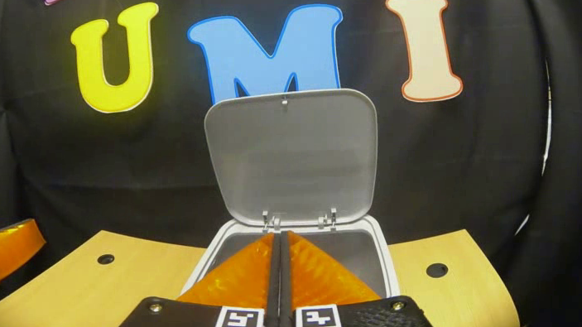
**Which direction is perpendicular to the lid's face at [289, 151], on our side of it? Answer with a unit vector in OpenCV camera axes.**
(-0.04, 0.48, -0.87)

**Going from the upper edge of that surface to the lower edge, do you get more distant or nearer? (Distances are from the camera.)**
more distant

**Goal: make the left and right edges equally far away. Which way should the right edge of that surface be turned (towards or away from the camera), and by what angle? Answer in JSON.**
{"turn": "away", "degrees": 3}

